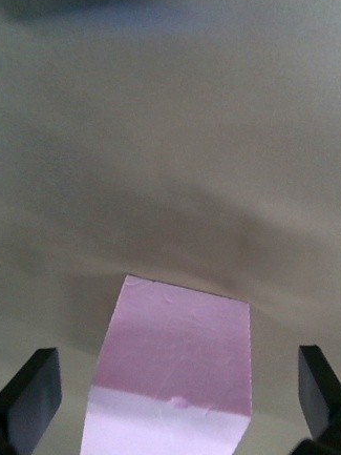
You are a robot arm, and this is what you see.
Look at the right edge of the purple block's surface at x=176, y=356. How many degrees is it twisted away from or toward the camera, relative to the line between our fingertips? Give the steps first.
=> Normal (right, down, forward): x=0.15, y=-0.83, z=-0.54
Line between the fingertips: x=1.00, y=-0.01, z=-0.08
Result: 12° away
